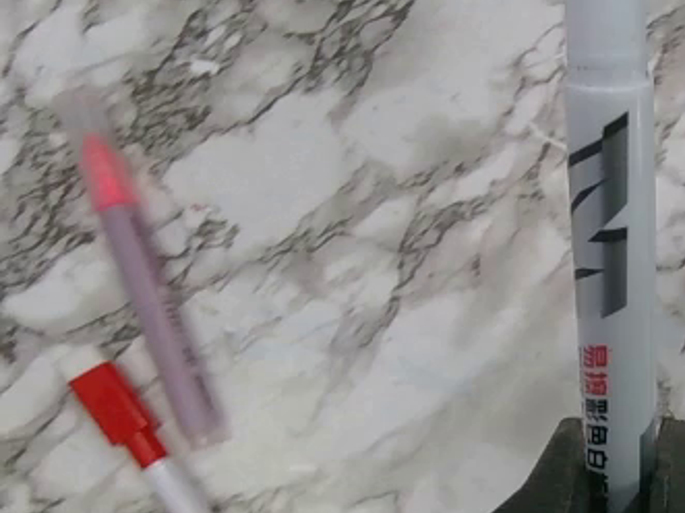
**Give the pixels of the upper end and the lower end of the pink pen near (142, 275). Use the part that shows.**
(72, 91) and (206, 443)

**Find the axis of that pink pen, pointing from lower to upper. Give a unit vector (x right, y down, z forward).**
(-0.32, -0.91, 0.26)

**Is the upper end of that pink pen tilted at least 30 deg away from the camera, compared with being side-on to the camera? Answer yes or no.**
no

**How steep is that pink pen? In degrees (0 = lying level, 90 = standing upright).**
1 deg

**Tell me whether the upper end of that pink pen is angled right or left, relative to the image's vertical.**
left

